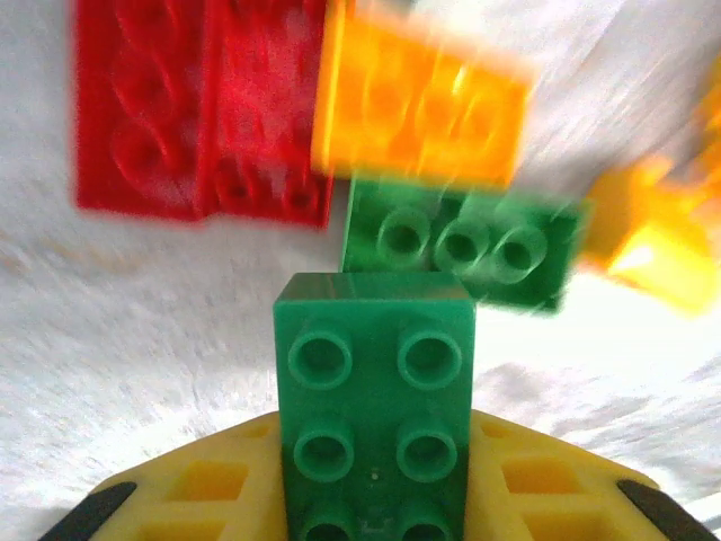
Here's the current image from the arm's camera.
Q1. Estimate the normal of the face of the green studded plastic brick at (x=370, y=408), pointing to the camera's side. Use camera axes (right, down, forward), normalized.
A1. (-0.01, 0.17, -0.99)

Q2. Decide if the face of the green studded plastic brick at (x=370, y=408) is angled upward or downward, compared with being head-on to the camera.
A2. downward

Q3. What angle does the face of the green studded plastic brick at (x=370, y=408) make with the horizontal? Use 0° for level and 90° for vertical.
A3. 5 degrees

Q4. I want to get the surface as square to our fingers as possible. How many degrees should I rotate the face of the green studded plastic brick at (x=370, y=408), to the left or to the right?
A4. turn it to the left by 1 degree

